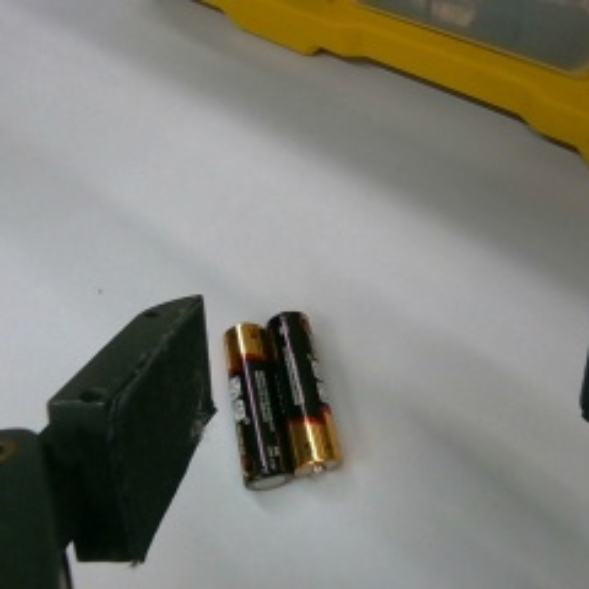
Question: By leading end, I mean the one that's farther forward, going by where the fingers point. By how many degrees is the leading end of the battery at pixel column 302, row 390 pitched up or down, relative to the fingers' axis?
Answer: 42 deg up

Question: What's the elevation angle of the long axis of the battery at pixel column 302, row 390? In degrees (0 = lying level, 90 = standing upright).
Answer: 3 deg

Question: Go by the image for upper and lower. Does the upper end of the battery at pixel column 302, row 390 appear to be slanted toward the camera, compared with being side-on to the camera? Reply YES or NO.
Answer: NO

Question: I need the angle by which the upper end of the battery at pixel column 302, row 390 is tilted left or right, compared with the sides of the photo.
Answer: 11 deg left

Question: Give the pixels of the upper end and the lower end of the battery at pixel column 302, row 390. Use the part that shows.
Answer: column 286, row 312 and column 318, row 472

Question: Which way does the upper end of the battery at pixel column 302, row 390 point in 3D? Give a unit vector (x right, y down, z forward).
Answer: (-0.18, -0.84, 0.51)

